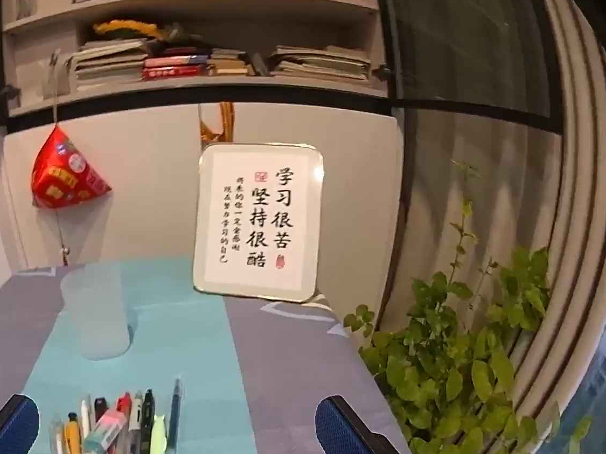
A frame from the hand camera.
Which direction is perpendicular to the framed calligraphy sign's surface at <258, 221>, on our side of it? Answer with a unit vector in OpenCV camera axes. x=0.03, y=-0.14, z=-0.99
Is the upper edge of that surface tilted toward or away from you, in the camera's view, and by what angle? Away by 9°
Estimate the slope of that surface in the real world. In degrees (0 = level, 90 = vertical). 65°
